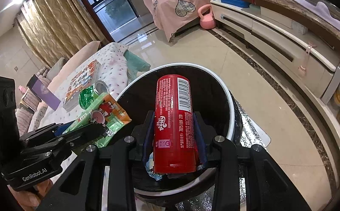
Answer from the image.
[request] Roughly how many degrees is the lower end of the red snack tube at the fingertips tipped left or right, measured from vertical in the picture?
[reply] 0°
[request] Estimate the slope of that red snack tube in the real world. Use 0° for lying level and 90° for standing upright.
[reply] 10°
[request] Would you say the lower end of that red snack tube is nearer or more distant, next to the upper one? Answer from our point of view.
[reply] nearer
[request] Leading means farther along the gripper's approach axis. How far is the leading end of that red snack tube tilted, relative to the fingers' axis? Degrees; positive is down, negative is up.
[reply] -42
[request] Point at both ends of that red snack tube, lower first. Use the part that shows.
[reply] [174, 174] and [173, 74]
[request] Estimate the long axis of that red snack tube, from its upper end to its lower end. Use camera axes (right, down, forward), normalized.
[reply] x=-0.01, y=0.92, z=-0.38
